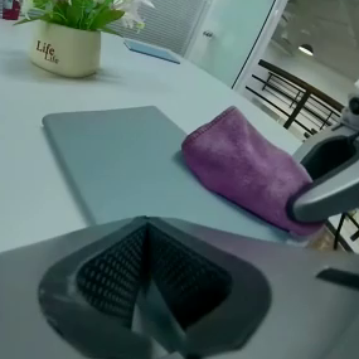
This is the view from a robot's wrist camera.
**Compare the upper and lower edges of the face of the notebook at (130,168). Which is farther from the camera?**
upper

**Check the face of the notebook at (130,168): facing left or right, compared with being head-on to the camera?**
right

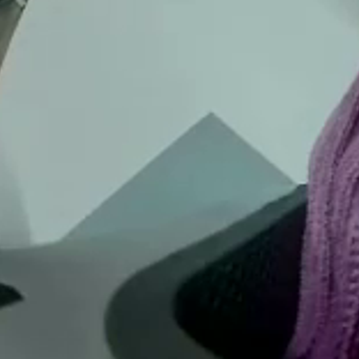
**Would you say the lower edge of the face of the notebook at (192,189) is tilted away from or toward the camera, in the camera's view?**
toward

